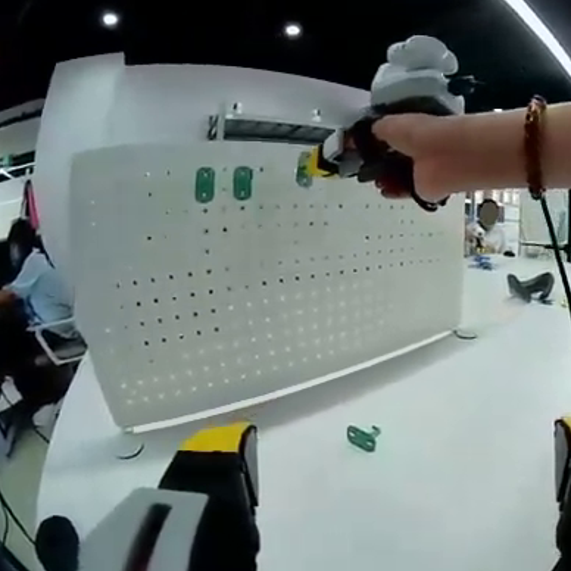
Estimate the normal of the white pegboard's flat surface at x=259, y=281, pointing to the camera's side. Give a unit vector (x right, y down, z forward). [0.37, 0.17, -0.91]
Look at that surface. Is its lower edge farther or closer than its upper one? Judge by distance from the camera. Farther.
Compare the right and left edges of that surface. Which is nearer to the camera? Left.
